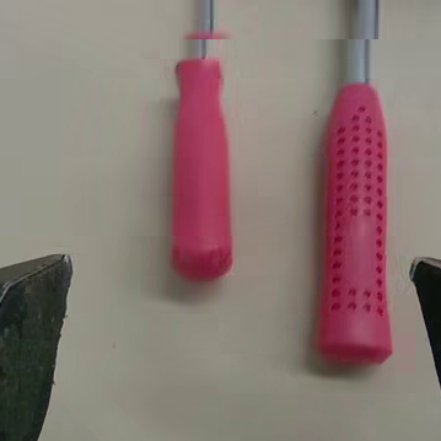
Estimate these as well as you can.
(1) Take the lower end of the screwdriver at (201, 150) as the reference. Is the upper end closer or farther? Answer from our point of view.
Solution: Farther.
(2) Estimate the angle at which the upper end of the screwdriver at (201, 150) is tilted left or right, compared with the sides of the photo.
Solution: 1 degree right.
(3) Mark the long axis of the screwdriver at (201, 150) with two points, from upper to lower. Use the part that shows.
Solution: (204, 0) and (199, 280)
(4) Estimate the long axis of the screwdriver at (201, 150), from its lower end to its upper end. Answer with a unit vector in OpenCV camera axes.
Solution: (0.00, -0.87, 0.50)
